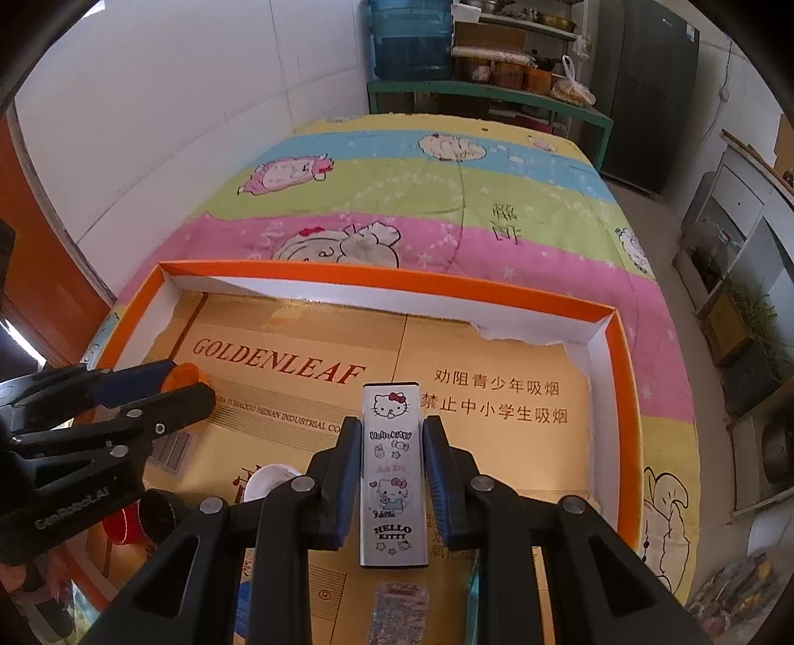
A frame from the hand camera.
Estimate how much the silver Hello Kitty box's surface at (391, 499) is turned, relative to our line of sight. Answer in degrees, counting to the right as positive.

-1

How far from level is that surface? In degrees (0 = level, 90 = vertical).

7°

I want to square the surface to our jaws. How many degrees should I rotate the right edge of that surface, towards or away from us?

turn it away from us by 1°

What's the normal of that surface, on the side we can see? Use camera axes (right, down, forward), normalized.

(0.00, -0.53, -0.85)

